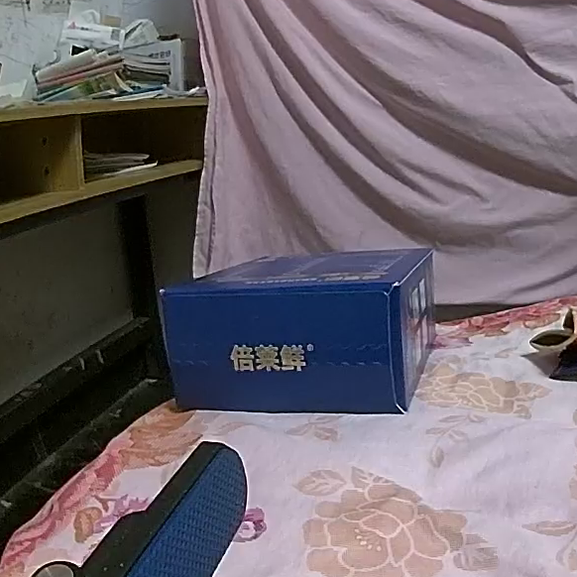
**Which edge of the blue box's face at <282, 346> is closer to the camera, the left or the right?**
The right edge

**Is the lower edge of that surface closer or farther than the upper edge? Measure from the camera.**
Farther

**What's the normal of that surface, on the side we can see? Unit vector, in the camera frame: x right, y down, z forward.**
[-0.32, 0.17, -0.93]

